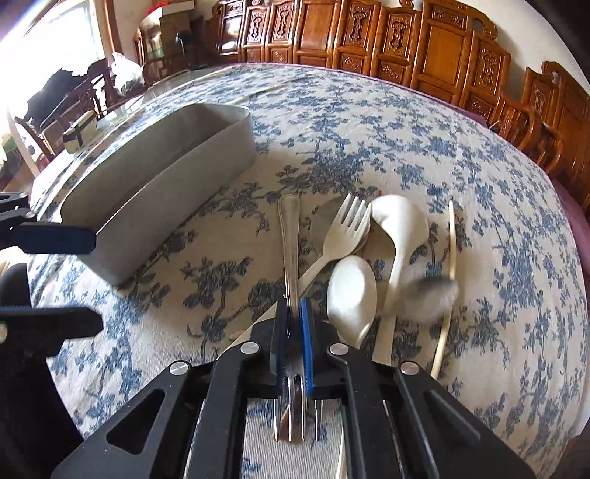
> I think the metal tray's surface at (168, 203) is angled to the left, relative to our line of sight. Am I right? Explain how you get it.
Normal (right, down, forward): (0.83, 0.45, -0.32)
Result: no
